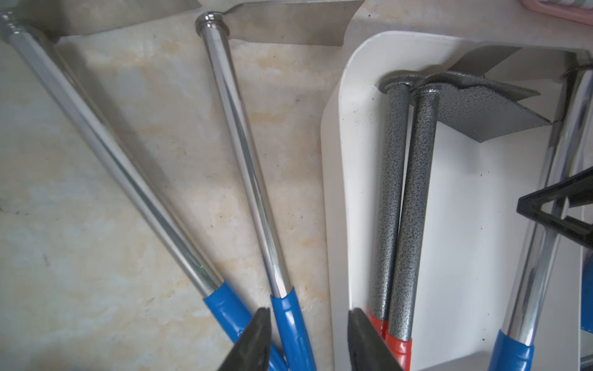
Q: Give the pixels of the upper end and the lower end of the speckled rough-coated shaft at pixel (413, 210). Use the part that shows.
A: (429, 84) and (397, 338)
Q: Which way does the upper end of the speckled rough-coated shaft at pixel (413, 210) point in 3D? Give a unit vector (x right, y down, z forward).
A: x=0.14, y=-0.99, z=0.04
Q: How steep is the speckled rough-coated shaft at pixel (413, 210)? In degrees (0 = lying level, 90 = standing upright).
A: 1 degree
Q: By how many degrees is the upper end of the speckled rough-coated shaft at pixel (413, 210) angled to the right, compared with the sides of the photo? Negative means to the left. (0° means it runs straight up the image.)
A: 7
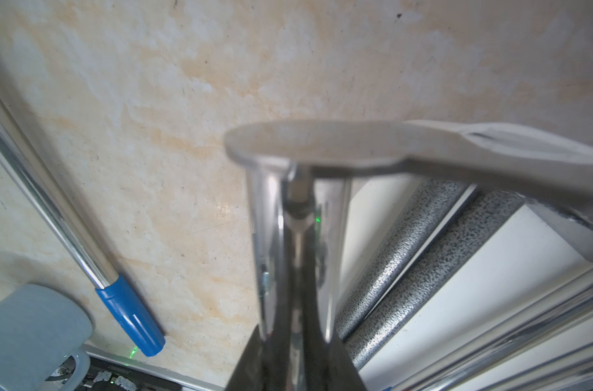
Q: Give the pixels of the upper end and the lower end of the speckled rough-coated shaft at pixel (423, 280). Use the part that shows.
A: (508, 190) and (350, 359)
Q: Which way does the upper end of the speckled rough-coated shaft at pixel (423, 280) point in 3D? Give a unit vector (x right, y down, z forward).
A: x=0.43, y=-0.82, z=-0.38
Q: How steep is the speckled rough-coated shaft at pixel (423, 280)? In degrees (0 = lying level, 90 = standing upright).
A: 3 degrees
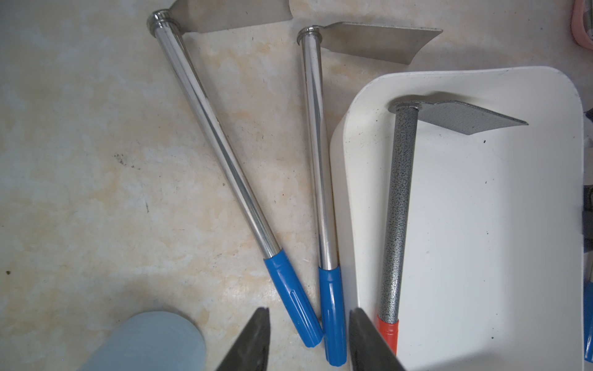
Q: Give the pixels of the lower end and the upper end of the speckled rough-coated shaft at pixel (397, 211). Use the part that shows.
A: (387, 322) and (406, 104)
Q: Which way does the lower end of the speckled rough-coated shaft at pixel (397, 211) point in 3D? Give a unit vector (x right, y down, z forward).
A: x=-0.04, y=1.00, z=0.08
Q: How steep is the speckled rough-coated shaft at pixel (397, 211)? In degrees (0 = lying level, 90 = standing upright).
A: 4 degrees
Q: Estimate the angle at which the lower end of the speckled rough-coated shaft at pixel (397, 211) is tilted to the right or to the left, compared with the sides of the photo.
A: 5 degrees left
